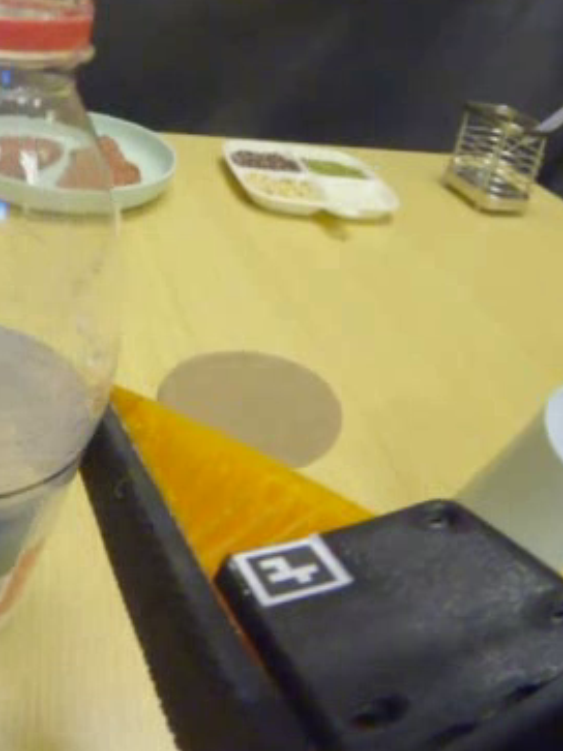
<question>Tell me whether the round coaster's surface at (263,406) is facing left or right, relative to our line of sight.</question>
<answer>Right.</answer>
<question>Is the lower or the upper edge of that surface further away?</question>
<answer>Upper.</answer>
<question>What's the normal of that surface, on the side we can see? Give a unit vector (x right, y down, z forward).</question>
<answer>[0.37, -0.70, -0.61]</answer>
